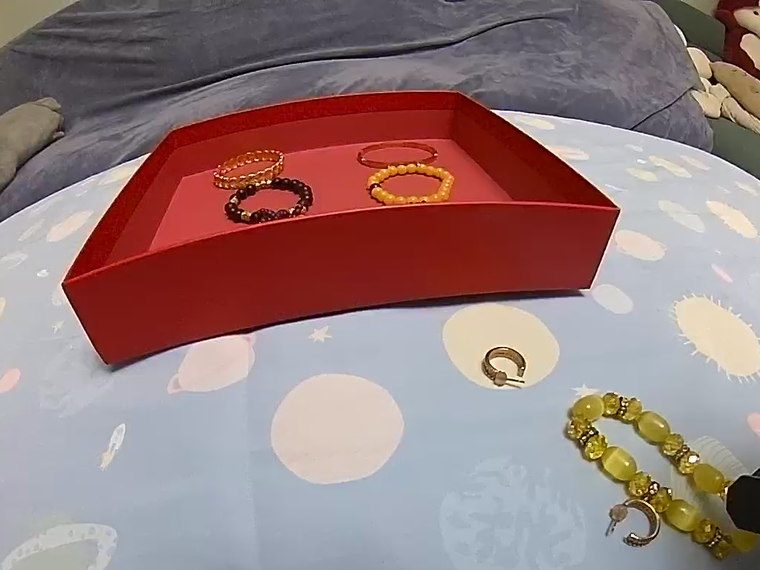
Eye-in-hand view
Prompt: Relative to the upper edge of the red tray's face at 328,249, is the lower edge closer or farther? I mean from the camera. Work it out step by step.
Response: Normal (right, down, forward): (0.18, 0.58, -0.79)
Result: Farther.

